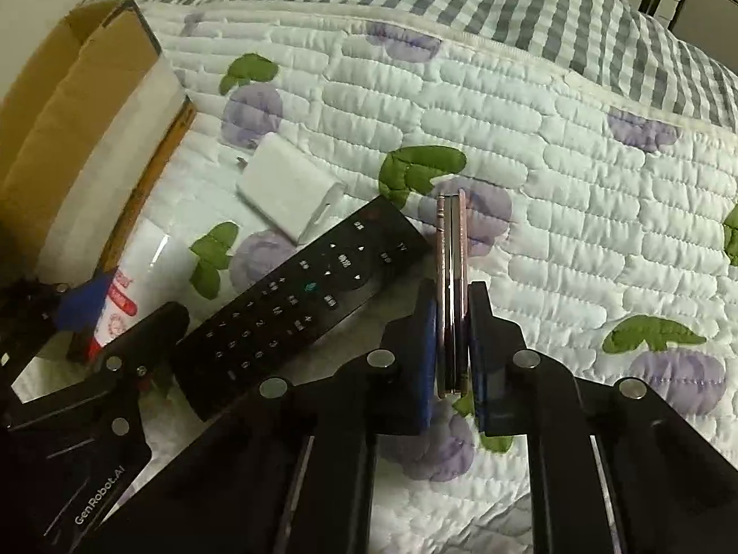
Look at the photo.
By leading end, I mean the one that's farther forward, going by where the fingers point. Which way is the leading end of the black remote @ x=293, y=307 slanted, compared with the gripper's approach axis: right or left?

right

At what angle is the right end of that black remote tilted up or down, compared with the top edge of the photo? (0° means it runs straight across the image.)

38 degrees up

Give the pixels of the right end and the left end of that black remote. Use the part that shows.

x=409, y=218 and x=181, y=394

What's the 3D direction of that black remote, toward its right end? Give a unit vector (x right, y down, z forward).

[0.78, -0.62, 0.09]

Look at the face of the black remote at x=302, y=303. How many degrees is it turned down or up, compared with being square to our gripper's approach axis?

45 degrees up

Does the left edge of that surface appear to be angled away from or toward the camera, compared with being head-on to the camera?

away

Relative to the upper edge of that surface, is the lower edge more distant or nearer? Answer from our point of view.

nearer

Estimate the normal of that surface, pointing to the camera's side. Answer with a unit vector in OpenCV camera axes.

[-0.13, -0.30, -0.95]

